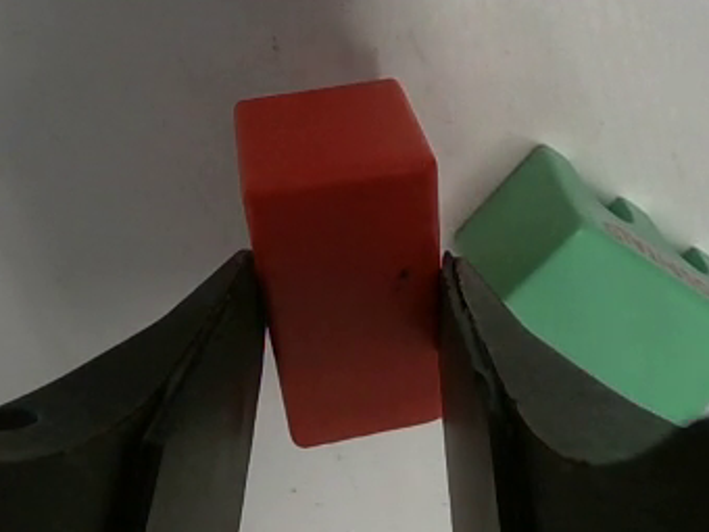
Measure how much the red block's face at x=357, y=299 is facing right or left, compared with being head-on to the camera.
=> right by 9 degrees
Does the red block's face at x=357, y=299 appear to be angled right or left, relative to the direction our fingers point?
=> right
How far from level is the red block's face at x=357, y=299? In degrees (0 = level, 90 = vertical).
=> 3 degrees
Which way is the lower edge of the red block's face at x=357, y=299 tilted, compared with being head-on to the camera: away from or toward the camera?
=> away
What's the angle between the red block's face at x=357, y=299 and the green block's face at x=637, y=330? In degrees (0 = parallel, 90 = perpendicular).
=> 4 degrees
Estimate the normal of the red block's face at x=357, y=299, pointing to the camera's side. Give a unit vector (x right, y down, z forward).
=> (0.11, 0.62, -0.78)
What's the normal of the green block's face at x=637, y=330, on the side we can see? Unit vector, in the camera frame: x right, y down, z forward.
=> (0.08, 0.57, -0.81)
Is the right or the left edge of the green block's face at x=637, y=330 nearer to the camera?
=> left
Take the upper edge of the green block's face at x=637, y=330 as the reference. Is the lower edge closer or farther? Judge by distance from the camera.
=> farther
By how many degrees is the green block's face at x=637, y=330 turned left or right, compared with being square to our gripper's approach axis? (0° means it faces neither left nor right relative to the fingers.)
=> right by 8 degrees
